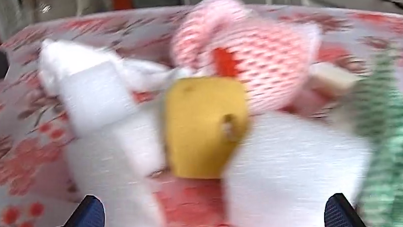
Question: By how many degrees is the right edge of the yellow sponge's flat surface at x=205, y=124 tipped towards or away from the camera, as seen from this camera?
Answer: 4 degrees towards

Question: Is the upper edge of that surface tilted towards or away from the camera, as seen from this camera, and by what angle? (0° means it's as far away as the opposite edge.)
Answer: 4 degrees towards

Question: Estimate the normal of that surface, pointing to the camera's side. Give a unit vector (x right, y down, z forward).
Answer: x=-0.08, y=0.03, z=-1.00

